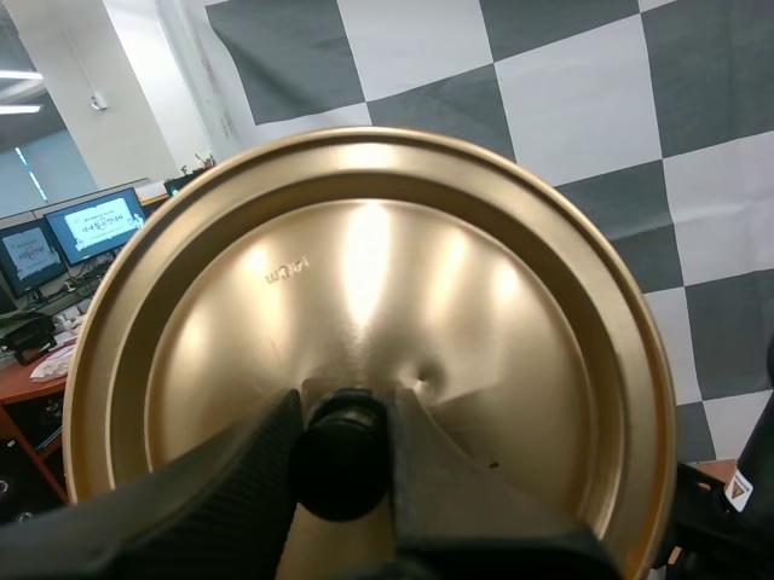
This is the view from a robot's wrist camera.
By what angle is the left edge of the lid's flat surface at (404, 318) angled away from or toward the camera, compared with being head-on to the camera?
0 degrees
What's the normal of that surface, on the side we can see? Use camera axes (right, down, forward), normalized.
[-0.04, -0.05, -1.00]
